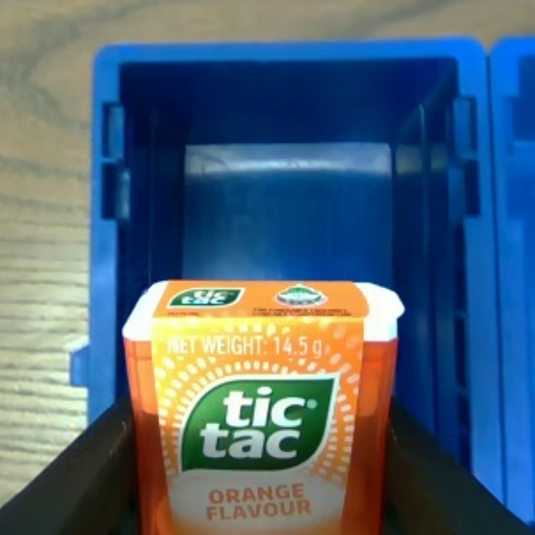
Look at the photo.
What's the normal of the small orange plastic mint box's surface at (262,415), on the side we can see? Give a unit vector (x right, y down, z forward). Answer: (0.00, 0.32, -0.95)
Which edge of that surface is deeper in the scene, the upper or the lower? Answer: lower
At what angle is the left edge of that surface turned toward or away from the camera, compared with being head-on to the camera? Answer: away by 1°
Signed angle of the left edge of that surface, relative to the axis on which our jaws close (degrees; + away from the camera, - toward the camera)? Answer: -2
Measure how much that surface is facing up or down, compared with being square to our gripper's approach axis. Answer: up by 13°
